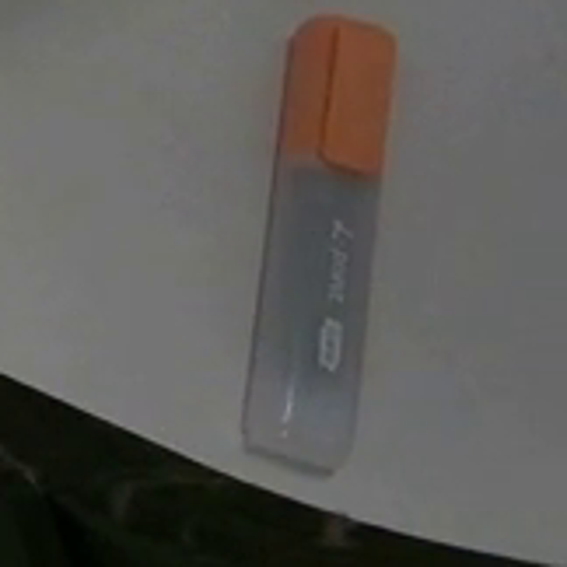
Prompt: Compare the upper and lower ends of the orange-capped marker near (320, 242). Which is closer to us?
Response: The lower end

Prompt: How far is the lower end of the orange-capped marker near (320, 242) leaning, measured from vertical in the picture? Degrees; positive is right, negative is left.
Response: -7

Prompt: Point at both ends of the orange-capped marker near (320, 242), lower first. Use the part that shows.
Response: (292, 464) and (348, 19)

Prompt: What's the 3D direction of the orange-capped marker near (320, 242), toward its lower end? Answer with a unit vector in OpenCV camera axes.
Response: (-0.13, 0.96, -0.26)

